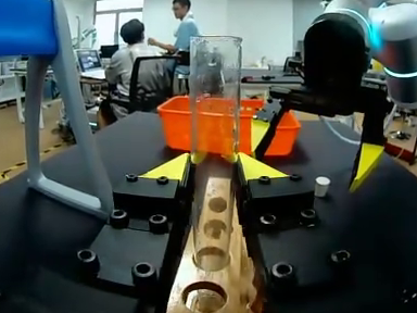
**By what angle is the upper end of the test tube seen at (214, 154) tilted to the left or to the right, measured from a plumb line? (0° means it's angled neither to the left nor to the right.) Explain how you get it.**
Ends: upper (216, 36); lower (211, 270)
Axis, lower to upper (right, down, forward): [0.01, -0.93, -0.37]
Up: [0.02, -0.90, -0.43]
Result: Left by 1 degree.

